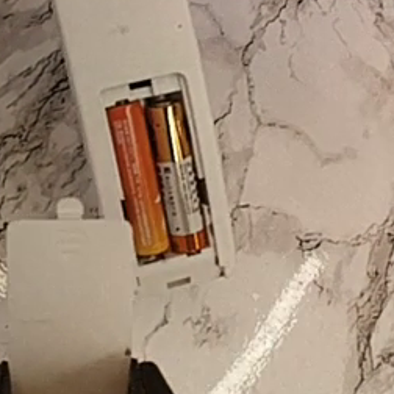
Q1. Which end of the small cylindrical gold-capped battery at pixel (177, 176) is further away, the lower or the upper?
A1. Lower

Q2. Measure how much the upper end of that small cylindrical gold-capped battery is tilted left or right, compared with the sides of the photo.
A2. Left by 11°

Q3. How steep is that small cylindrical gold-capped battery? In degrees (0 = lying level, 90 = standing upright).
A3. 24°

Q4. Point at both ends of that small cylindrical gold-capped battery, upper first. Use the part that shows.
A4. (162, 99) and (192, 253)

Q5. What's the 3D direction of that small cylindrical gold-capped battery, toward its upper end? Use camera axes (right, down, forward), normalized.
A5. x=-0.18, y=-0.95, z=-0.27

